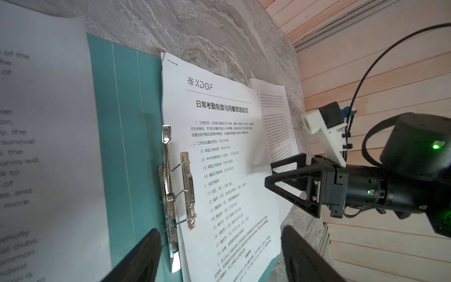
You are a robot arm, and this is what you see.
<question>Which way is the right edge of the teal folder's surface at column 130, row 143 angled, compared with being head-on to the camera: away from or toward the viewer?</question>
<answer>away</answer>
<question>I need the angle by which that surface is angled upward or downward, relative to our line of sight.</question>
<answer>up by 8 degrees</answer>
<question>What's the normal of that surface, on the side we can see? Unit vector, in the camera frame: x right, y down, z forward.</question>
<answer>(0.76, -0.15, -0.64)</answer>
